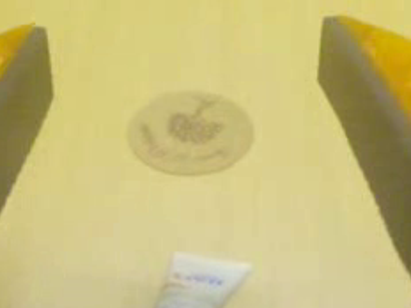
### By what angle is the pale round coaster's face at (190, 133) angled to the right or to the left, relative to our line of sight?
2 degrees left.

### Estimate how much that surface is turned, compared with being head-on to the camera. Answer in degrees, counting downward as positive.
-31

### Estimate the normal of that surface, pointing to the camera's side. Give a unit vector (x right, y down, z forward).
x=-0.02, y=-0.47, z=-0.88

